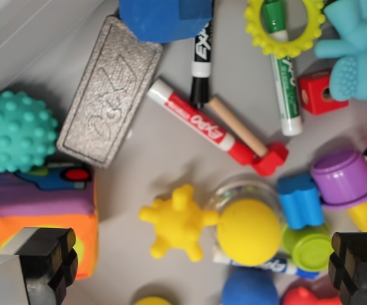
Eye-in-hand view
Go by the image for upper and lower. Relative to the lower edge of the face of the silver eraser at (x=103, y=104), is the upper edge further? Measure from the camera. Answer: no
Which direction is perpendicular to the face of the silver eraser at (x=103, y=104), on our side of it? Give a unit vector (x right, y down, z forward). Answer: x=0.04, y=0.43, z=-0.90
